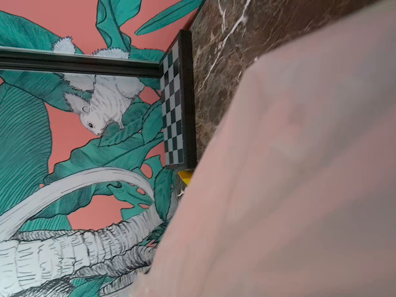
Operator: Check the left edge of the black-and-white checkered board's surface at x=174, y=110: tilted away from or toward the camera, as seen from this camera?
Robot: away
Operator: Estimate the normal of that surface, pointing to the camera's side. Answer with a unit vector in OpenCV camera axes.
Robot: x=-0.86, y=0.03, z=-0.50
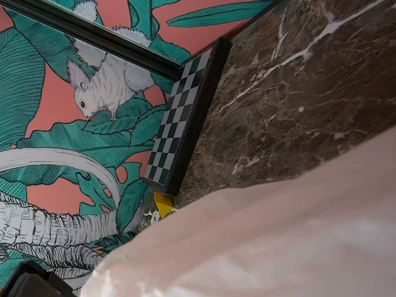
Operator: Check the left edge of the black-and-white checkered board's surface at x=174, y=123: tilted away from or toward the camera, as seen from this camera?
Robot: away
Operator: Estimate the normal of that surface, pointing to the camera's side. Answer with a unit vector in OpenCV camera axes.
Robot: x=-0.79, y=-0.33, z=-0.52
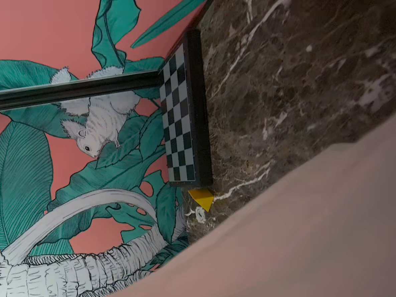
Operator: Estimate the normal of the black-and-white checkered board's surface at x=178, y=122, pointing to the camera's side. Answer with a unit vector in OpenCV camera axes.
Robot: x=-0.86, y=0.10, z=-0.51
